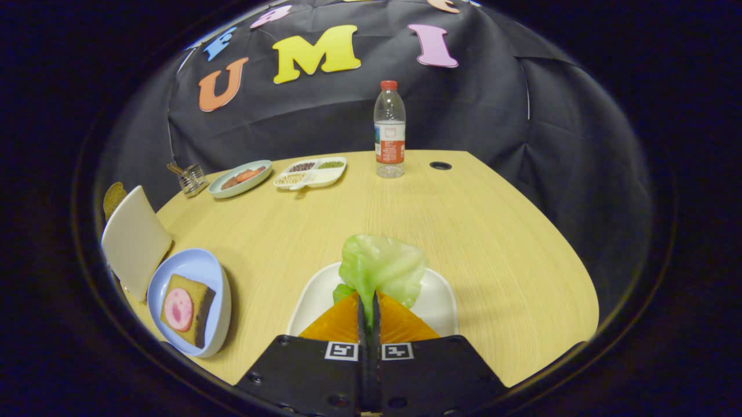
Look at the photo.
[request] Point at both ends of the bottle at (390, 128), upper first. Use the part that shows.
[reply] (388, 80) and (390, 177)
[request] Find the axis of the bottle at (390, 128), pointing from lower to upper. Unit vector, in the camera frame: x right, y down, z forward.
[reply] [-0.04, -0.85, -0.52]
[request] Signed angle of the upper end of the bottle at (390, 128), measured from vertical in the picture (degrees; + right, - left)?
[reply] -1
